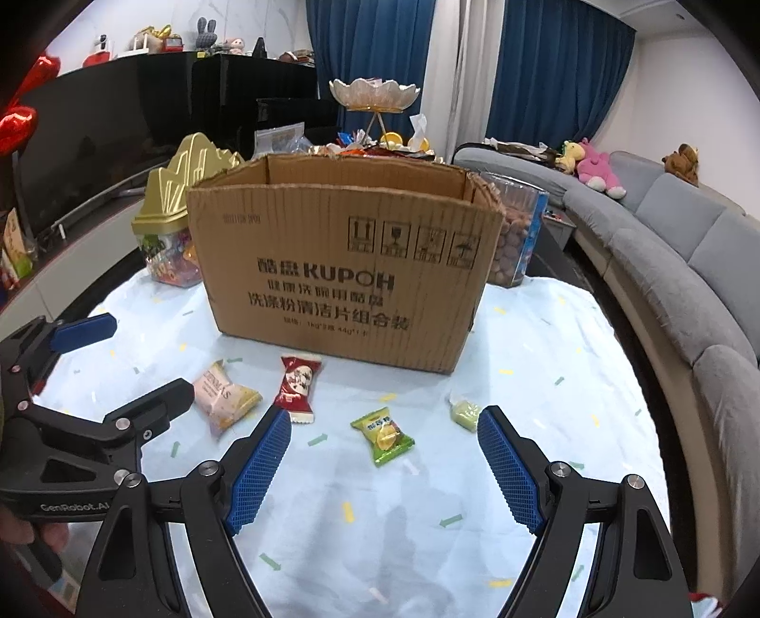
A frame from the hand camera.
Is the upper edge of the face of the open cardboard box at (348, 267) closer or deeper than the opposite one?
closer
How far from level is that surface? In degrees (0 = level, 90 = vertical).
90°
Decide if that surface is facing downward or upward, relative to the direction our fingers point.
down
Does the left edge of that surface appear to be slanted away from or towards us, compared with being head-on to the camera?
away
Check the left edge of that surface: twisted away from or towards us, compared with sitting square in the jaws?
away
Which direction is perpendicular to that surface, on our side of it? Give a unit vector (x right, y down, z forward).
[-0.16, 0.61, -0.77]
